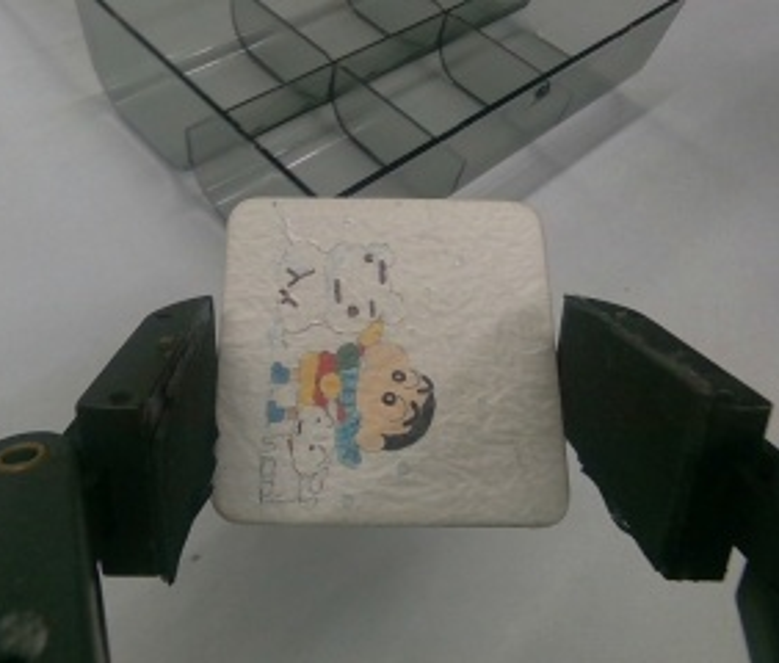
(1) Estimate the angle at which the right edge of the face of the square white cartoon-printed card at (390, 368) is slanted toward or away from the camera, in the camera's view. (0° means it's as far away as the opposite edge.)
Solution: Away by 5°
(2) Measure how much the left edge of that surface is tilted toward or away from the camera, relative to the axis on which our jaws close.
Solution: Away by 1°
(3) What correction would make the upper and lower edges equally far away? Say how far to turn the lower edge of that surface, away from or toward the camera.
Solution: Turn it away from the camera by 13°
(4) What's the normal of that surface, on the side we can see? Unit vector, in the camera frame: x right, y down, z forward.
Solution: x=0.09, y=-0.29, z=-0.95
